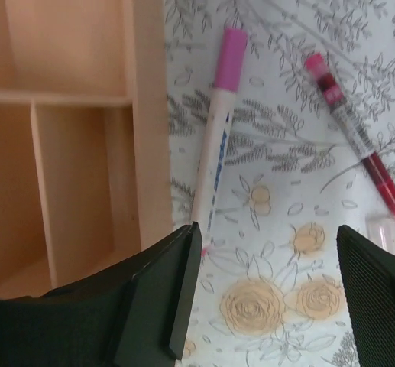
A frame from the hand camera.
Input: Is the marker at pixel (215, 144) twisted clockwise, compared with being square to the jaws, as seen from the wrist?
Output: Yes
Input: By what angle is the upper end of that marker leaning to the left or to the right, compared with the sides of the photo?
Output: Right by 10°
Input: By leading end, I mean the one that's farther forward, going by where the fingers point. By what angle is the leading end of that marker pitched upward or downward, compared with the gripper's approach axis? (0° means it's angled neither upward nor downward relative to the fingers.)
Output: Up by 56°
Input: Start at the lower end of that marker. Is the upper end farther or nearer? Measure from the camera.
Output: Nearer
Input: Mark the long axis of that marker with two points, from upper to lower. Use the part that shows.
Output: (235, 28) and (196, 255)
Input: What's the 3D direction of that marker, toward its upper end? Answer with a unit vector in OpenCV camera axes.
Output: x=0.15, y=-0.94, z=-0.31
